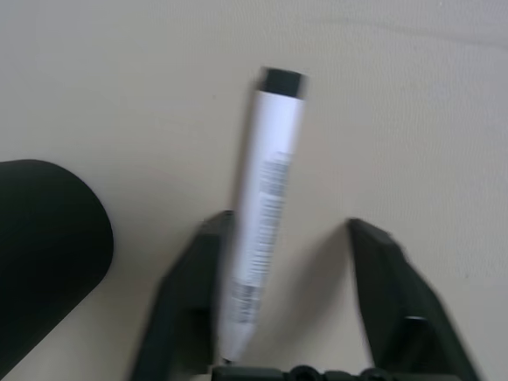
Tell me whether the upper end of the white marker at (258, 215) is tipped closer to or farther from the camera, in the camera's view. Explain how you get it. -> Ends: upper (287, 71); lower (229, 361)
Axis, lower to upper (right, down, forward): x=0.18, y=-0.94, z=-0.28
Result: Closer
